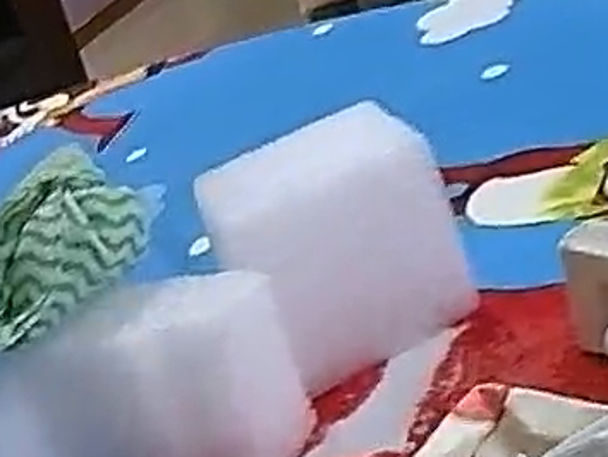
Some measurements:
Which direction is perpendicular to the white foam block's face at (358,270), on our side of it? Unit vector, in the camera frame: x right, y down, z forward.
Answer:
(0.26, 0.32, -0.91)
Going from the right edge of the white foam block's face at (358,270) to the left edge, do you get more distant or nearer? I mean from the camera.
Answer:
Nearer
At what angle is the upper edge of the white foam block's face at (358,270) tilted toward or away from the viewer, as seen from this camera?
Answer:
22 degrees toward
